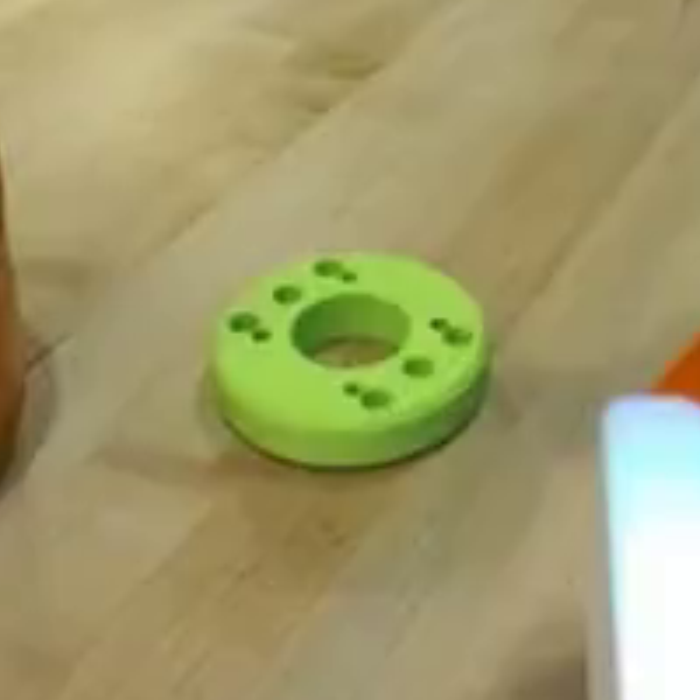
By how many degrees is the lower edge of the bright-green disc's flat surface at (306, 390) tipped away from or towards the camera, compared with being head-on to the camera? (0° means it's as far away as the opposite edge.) 47 degrees towards the camera
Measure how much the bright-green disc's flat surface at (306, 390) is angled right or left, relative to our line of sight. 7 degrees left
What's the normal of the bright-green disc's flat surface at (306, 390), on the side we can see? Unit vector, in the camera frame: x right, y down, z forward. (-0.06, -0.75, -0.66)
